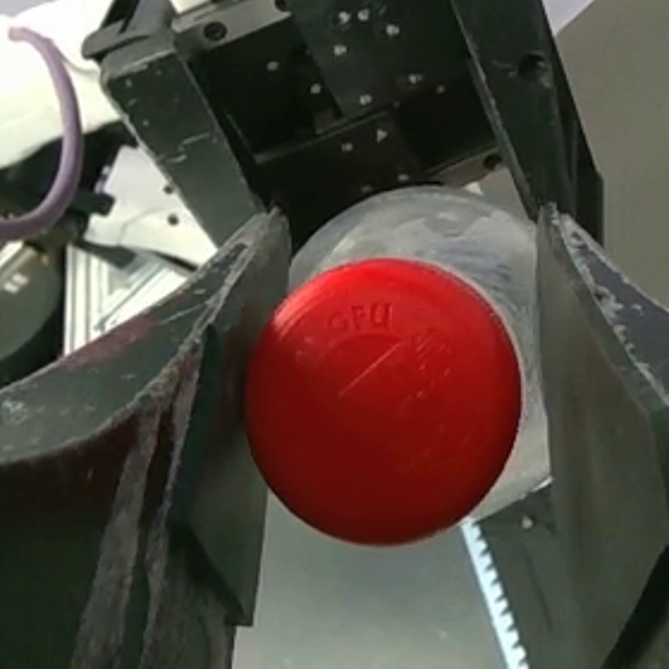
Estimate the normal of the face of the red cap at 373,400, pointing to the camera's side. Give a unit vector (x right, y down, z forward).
(-0.15, -0.03, -0.99)
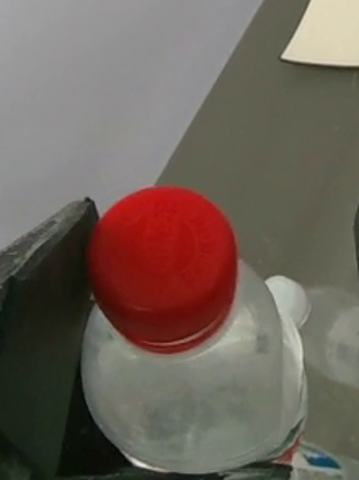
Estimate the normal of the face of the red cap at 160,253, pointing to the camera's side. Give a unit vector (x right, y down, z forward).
(-0.03, -0.34, -0.94)
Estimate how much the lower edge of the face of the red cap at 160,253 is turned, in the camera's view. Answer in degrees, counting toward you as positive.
18
